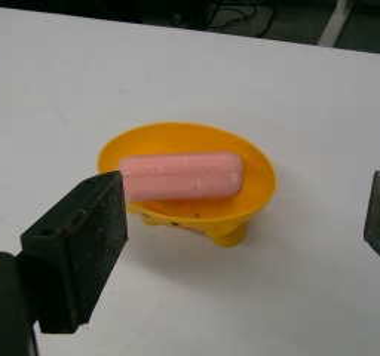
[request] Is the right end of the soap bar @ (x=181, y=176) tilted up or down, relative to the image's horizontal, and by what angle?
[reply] 3° up
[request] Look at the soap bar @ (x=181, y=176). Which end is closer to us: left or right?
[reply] the right end
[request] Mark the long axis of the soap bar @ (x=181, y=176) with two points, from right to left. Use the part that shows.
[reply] (x=242, y=174) and (x=118, y=179)
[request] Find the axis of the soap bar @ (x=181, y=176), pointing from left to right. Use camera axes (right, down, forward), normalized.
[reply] (0.99, -0.04, -0.15)
